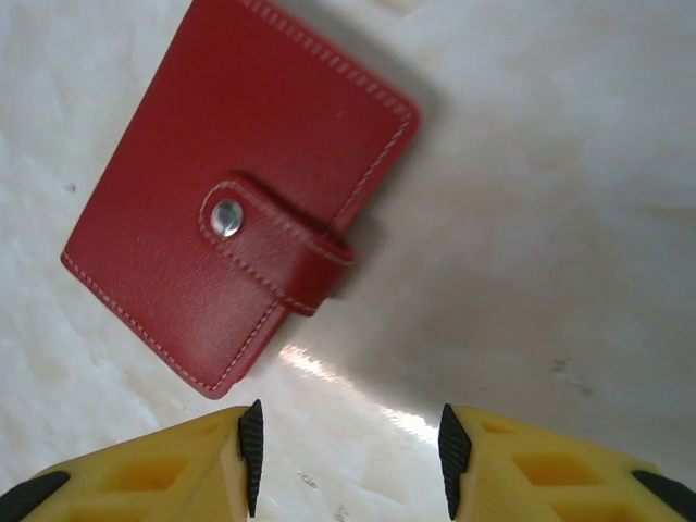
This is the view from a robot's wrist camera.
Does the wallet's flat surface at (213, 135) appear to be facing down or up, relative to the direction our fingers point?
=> Up.
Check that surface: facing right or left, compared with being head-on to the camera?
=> Left.
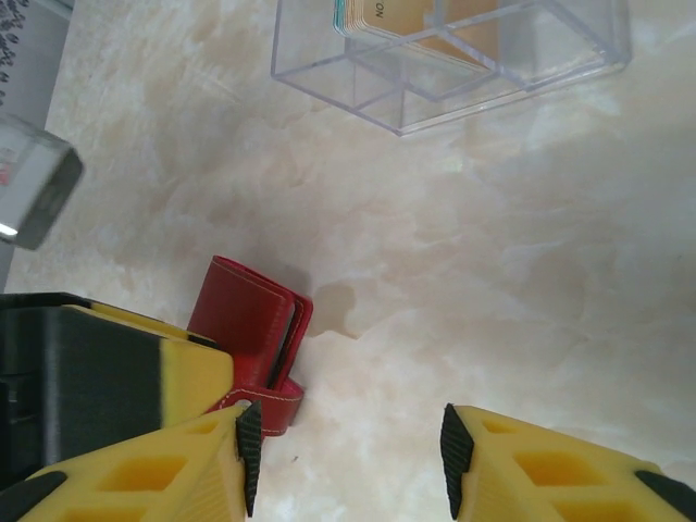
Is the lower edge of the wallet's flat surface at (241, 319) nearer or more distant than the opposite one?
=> Nearer.
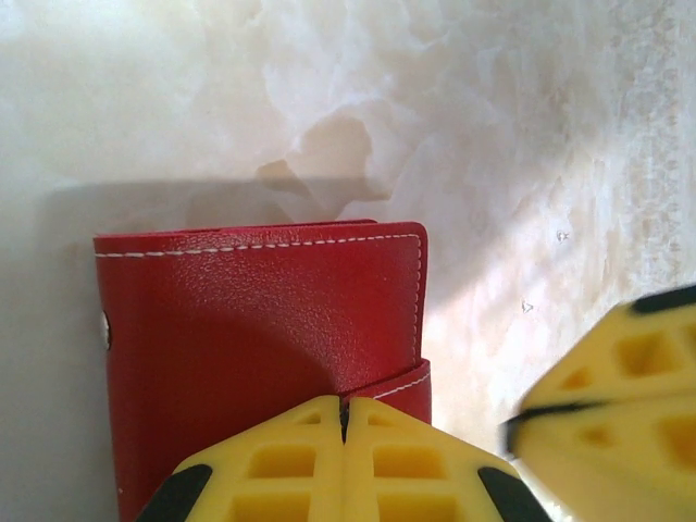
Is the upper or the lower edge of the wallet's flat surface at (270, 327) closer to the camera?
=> The upper edge.
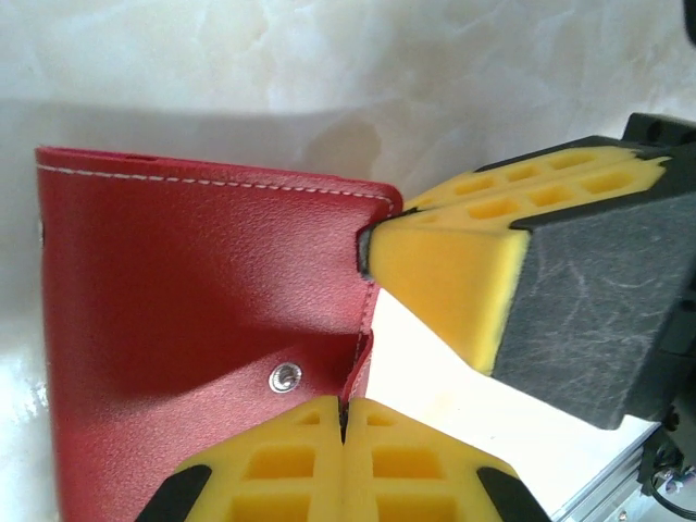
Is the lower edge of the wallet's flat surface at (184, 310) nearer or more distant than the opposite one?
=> More distant.
